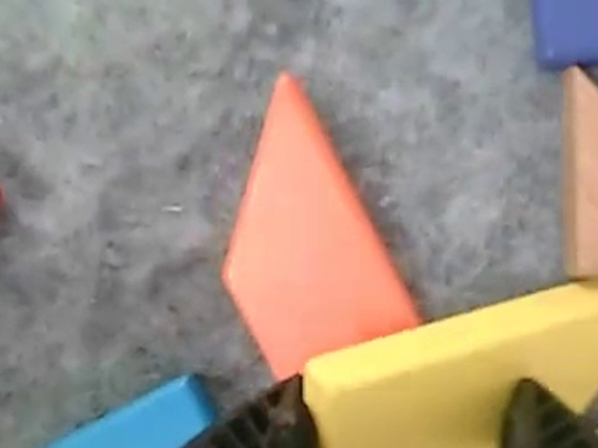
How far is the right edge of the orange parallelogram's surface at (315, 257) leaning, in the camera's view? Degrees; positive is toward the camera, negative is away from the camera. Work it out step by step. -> Normal (right, down, forward): [-0.10, 0.06, -0.99]
Result: 5
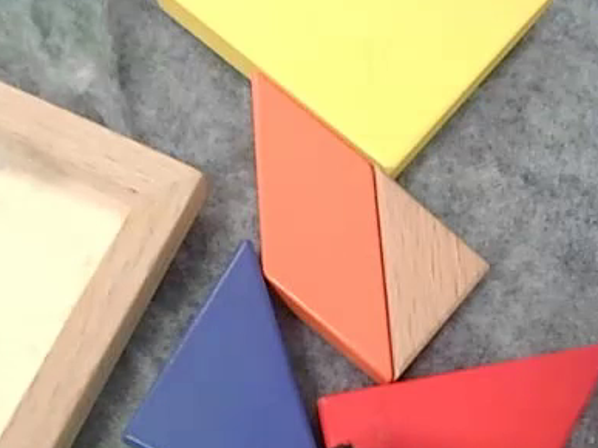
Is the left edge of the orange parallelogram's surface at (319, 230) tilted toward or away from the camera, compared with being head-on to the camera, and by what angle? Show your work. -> Normal (right, down, forward): [0.07, -0.39, -0.92]
Result: toward by 6°
